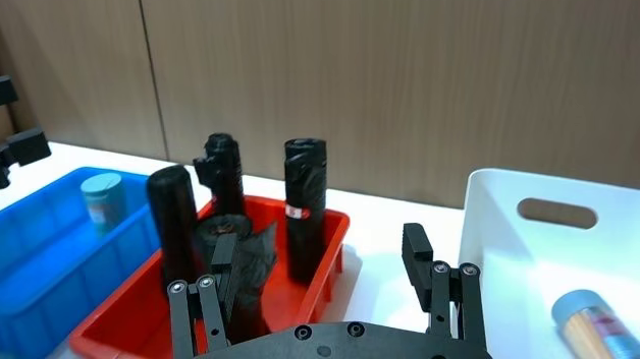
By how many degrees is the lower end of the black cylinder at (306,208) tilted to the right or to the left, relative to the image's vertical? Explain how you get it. Ends: lower (304,282); upper (307,138)
Result: 1 deg left.
